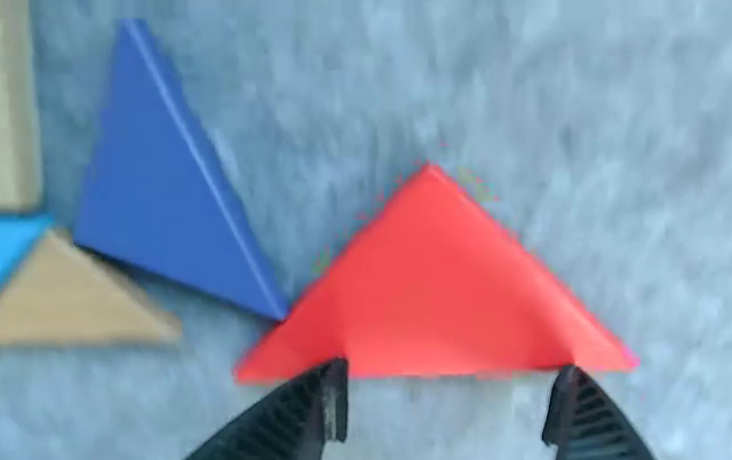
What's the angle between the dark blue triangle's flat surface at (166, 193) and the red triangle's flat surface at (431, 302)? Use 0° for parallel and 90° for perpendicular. 3 degrees
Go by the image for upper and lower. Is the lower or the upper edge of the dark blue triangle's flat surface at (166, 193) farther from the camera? lower
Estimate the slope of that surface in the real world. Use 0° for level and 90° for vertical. 2 degrees
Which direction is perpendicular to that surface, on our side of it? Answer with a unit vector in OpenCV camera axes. x=-0.04, y=0.23, z=-0.97
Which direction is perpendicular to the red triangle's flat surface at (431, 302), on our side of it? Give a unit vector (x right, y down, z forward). x=-0.05, y=0.27, z=-0.96
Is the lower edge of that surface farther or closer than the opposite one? farther
